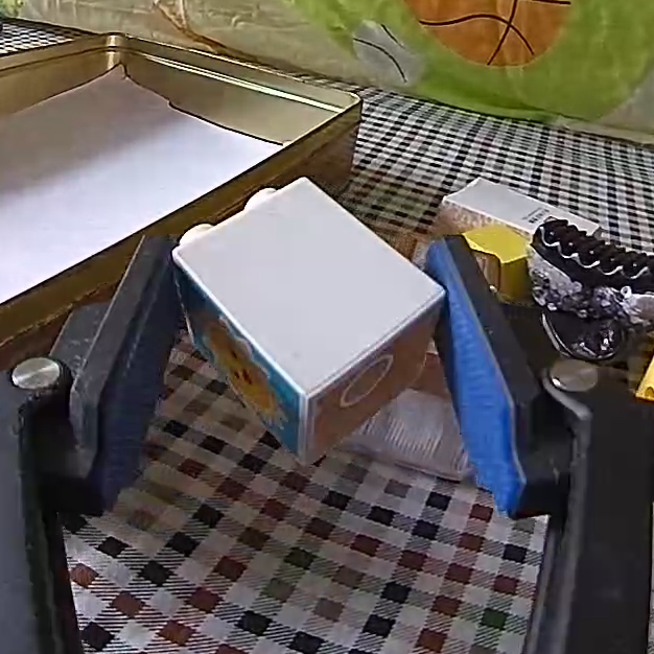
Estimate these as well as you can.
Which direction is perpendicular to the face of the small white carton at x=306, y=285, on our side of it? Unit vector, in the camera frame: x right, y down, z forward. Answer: [0.06, -0.49, -0.87]
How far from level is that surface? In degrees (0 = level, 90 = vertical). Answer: 23 degrees.
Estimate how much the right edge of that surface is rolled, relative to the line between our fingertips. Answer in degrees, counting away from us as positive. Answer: 1
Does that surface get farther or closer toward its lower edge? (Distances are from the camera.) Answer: Closer.
